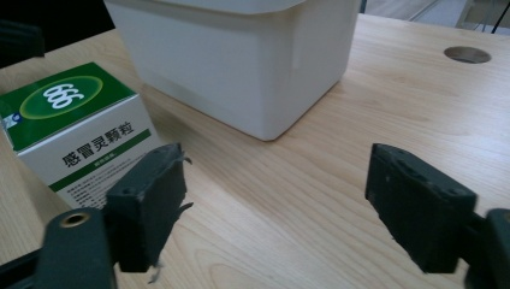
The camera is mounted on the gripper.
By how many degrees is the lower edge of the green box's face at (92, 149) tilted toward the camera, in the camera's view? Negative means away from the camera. -21
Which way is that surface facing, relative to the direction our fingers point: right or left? right
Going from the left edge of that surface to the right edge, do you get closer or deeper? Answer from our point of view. deeper
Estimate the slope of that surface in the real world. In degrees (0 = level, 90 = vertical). 82°
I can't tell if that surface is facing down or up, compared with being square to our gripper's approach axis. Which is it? down
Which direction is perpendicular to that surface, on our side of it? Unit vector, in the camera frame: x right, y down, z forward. [0.70, 0.33, -0.63]
